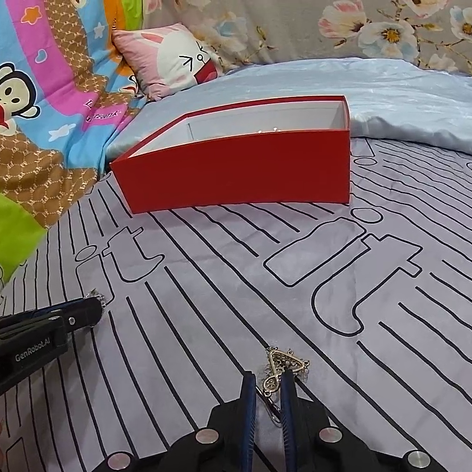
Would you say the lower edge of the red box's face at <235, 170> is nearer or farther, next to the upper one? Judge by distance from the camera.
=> farther
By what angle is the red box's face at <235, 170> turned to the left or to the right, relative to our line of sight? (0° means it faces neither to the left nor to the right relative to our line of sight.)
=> left by 19°
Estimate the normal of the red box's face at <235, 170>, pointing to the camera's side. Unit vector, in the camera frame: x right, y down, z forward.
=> x=-0.28, y=0.63, z=-0.73
